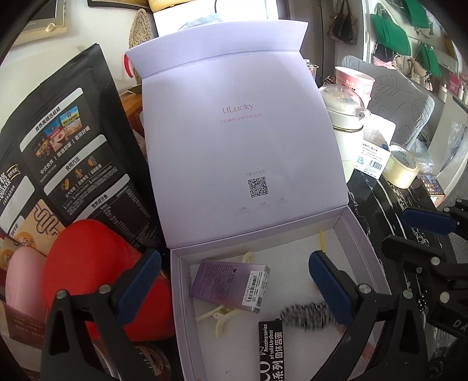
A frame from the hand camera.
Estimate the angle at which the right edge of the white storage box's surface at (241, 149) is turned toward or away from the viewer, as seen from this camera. away from the viewer by 4°
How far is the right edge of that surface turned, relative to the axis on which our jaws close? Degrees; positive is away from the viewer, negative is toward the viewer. 0
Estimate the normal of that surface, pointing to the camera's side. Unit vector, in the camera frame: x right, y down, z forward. x=0.02, y=0.00, z=-1.00
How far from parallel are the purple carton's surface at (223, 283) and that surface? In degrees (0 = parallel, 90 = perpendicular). 57°
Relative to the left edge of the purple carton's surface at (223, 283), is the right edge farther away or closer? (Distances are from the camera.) closer
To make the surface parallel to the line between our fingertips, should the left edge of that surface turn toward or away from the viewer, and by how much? turn it toward the viewer by 32°
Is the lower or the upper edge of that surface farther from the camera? the upper edge
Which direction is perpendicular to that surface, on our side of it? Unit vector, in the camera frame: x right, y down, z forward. x=-0.51, y=-0.65, z=-0.56
